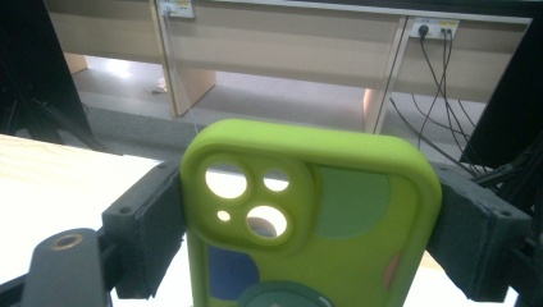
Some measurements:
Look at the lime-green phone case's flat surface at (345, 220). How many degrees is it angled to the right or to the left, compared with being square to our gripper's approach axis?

Left by 7°

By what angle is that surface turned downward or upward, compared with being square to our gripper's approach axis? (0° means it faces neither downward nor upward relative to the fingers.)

Down by 1°

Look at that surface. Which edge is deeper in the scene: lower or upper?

Lower

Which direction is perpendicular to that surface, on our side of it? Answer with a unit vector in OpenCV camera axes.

[-0.11, 0.32, -0.94]

